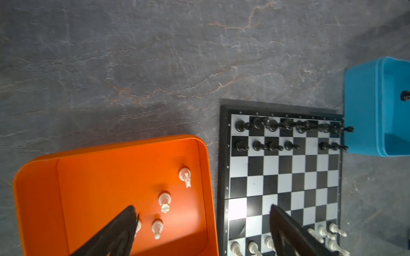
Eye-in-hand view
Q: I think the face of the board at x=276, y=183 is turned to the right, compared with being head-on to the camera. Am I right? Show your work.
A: Normal (right, down, forward): [0.29, 0.00, -0.96]
Result: yes
